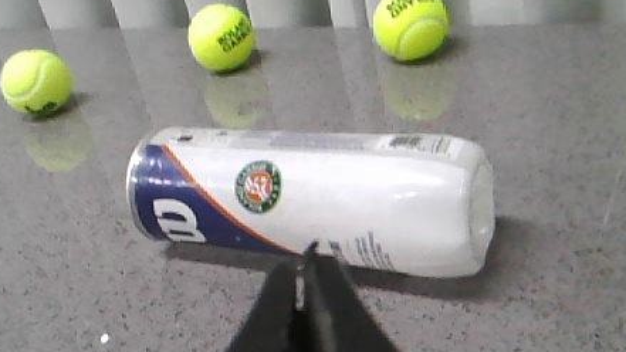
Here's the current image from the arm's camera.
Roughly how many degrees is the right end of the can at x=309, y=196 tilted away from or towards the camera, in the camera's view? towards by 26°
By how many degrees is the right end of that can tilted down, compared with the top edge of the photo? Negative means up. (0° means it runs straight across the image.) 6
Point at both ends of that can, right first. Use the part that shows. x=495, y=215 and x=126, y=177
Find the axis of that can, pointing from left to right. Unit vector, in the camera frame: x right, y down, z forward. [0.91, 0.08, -0.41]
